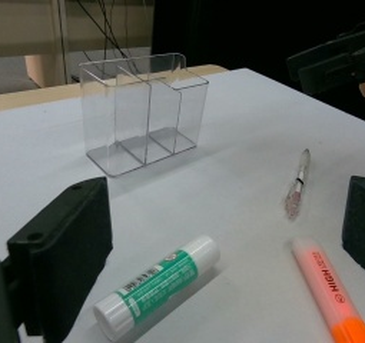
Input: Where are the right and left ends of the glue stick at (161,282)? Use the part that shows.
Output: (215,243) and (100,326)
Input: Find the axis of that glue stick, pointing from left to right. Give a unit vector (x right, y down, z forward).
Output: [0.74, -0.34, 0.59]
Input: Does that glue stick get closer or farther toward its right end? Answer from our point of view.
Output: farther
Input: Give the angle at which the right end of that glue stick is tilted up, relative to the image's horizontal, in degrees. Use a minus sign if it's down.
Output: 36
